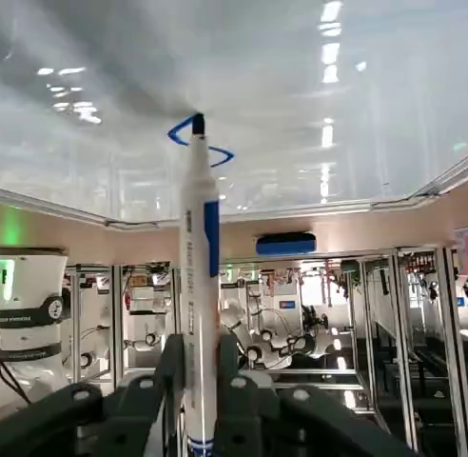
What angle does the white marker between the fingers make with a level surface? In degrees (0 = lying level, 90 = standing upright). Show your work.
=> Ends: upper [198, 113]; lower [203, 455]
Axis, lower to upper (right, down, forward): [-0.01, -1.00, -0.06]
Up: [0.06, 0.99, -0.11]
Result: 80 deg.
